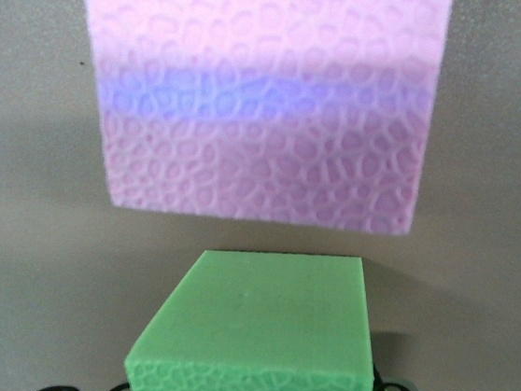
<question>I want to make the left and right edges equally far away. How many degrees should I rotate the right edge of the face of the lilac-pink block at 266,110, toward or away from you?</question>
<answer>Turn it 10° away from me.</answer>
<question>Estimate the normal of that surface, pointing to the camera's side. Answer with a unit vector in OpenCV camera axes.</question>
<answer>(-0.19, 0.27, -0.94)</answer>
